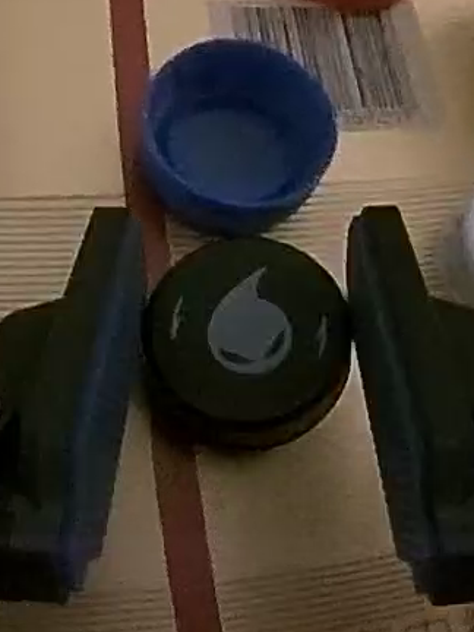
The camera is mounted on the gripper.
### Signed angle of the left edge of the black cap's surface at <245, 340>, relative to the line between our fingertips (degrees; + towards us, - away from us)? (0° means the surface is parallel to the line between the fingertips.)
-3

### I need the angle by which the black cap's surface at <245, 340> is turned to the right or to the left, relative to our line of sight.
2° left

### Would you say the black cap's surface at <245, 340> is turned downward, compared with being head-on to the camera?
no

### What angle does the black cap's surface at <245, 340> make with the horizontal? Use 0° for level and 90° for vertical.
13°

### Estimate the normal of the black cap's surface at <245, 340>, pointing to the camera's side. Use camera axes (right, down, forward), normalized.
(-0.05, -0.25, -0.97)

